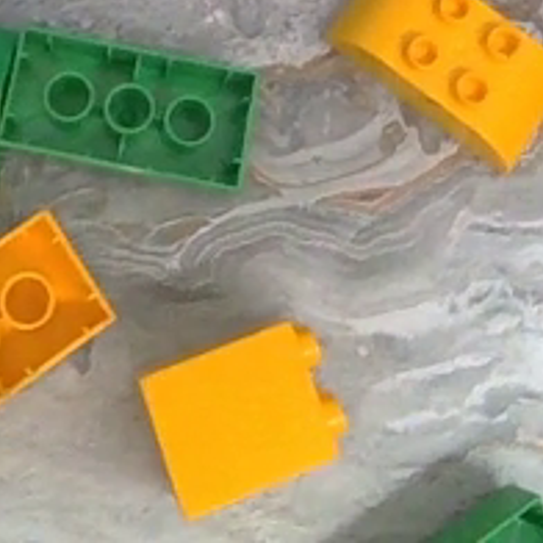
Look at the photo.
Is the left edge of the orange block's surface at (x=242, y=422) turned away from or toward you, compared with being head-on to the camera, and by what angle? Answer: 7 degrees toward.
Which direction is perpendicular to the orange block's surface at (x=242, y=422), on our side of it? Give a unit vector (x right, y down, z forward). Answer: (0.14, -0.02, -0.99)
